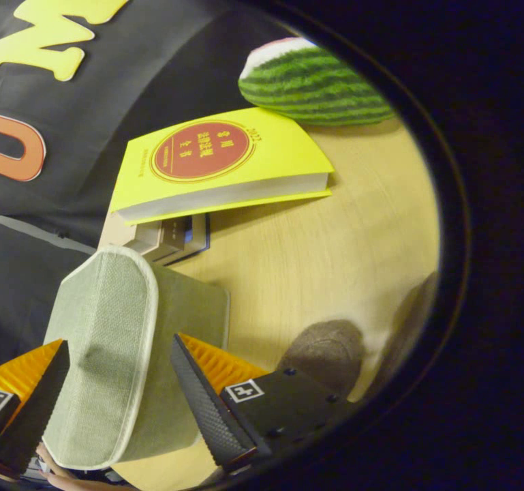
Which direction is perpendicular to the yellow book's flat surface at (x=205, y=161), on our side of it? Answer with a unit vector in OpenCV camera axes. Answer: [-0.05, -0.46, -0.88]
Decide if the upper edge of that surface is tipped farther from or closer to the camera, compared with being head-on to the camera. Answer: Farther
